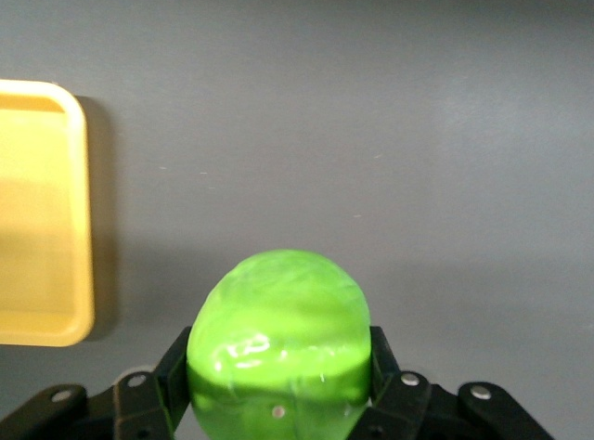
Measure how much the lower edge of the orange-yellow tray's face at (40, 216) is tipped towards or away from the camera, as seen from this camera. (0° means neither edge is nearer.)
Away from the camera by 11 deg
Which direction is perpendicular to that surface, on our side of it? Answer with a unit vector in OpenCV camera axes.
(-0.01, 0.16, -0.99)
